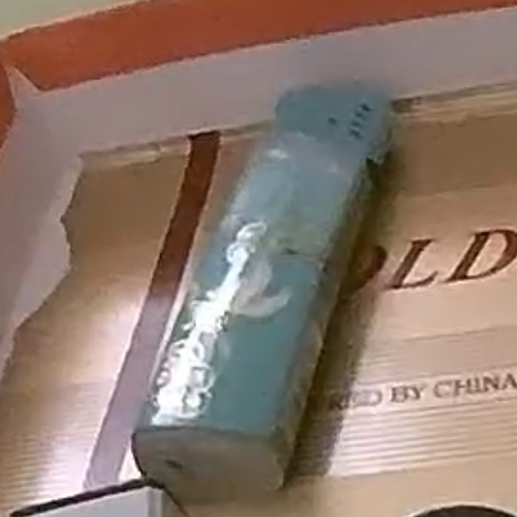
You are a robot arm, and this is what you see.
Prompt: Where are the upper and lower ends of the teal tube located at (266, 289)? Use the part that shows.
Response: (351, 76) and (196, 507)

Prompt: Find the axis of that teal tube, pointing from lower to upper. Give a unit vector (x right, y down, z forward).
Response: [0.26, -0.66, 0.70]

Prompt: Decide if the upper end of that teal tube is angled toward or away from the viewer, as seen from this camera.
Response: Away.

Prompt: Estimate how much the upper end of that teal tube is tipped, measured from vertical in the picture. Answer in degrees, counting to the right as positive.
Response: 20

